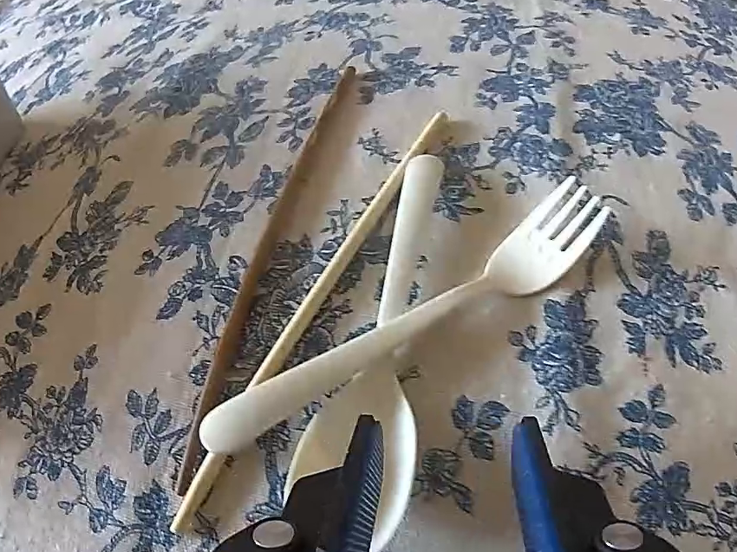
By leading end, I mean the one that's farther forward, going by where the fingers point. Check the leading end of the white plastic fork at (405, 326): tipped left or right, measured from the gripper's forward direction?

right

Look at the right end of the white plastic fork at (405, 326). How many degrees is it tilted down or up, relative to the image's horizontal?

29 degrees up

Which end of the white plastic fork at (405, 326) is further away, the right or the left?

the right end

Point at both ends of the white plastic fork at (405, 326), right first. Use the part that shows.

(610, 211) and (201, 441)

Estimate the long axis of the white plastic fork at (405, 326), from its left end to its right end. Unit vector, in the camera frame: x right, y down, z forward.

x=0.85, y=-0.43, z=0.32

